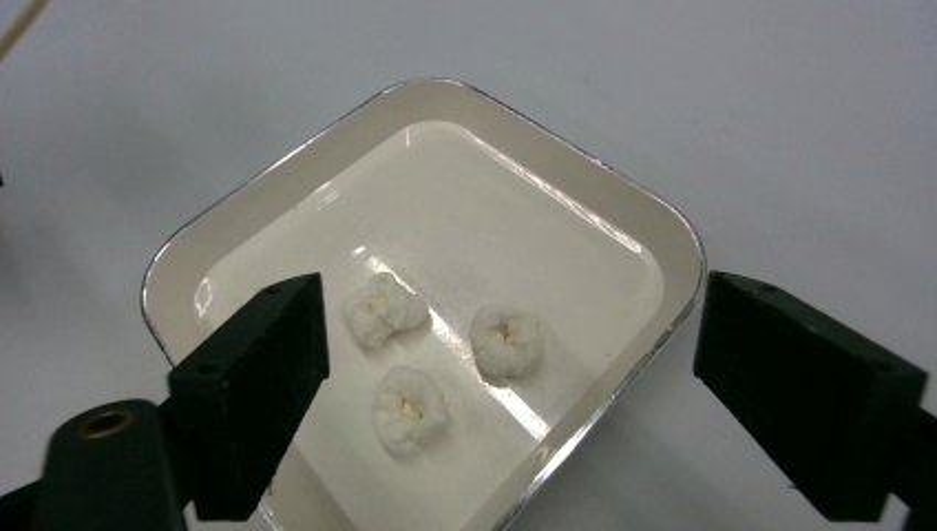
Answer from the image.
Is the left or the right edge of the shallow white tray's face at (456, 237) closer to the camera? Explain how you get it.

Normal (right, down, forward): (-0.10, -0.54, -0.84)
Result: the right edge

